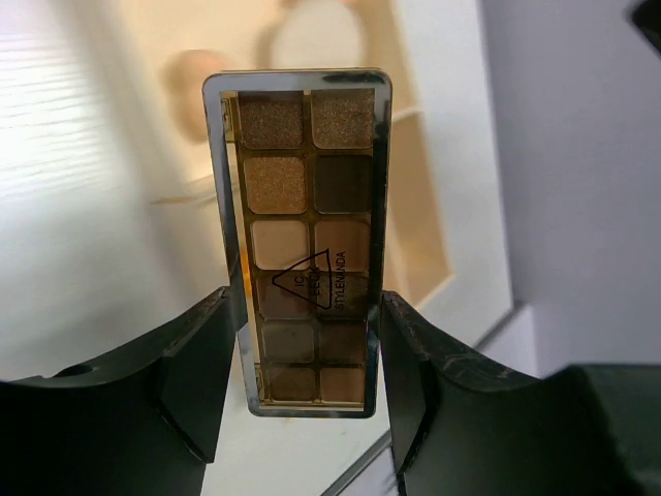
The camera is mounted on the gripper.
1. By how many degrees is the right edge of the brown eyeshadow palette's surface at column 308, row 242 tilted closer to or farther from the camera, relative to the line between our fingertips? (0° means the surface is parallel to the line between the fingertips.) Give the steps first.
Normal (right, down, forward): (-0.02, 0.43, -0.90)
Line between the fingertips: (1.00, 0.00, 0.01)
Result: 2° closer to the camera
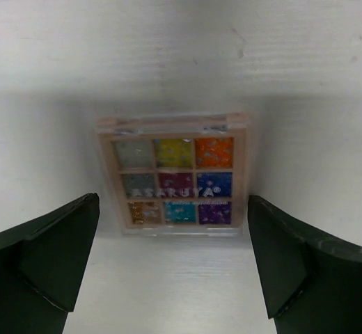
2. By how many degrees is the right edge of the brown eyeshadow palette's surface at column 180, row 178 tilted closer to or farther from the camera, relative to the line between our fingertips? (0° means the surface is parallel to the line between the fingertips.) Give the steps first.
Normal (right, down, forward): (-0.09, 0.56, -0.82)
Line between the fingertips: (1.00, 0.00, -0.01)
Result: 4° closer to the camera
